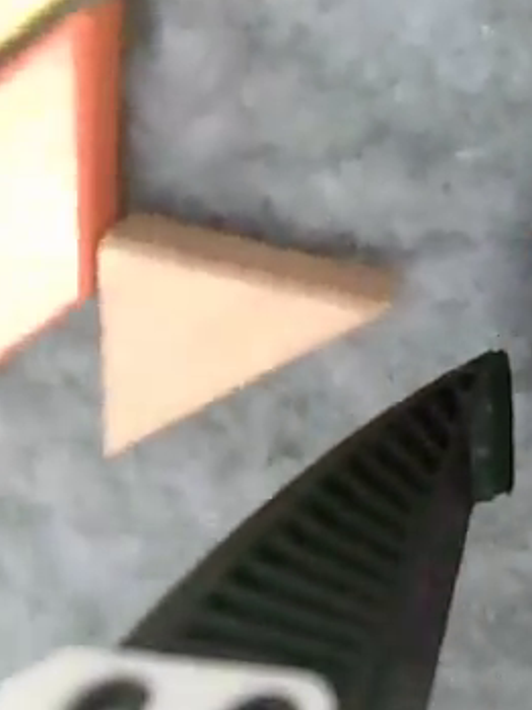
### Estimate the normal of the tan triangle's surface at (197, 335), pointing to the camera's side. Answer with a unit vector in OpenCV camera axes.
(-0.32, 0.57, -0.76)

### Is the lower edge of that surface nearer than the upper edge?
Nope

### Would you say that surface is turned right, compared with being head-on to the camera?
Nope

